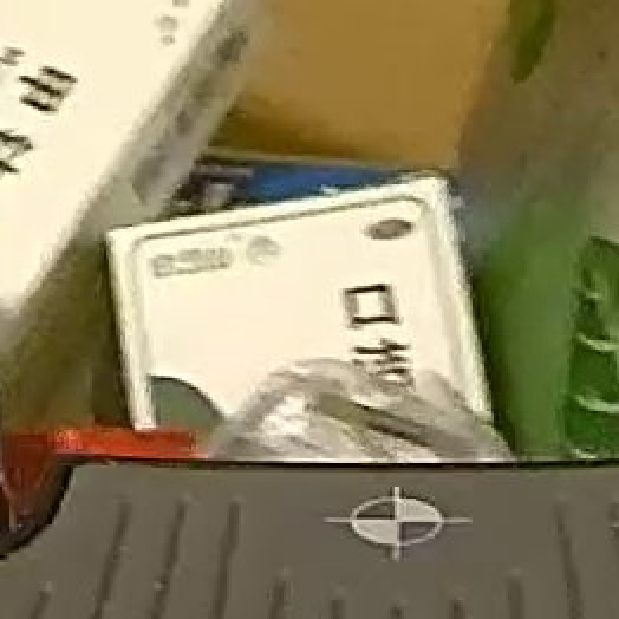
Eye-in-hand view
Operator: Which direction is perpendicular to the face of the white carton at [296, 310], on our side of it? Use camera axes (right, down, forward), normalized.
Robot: [-0.09, -0.16, -0.98]
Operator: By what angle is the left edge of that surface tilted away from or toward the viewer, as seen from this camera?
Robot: Away by 6 degrees
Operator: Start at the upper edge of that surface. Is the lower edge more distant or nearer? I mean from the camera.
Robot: Nearer
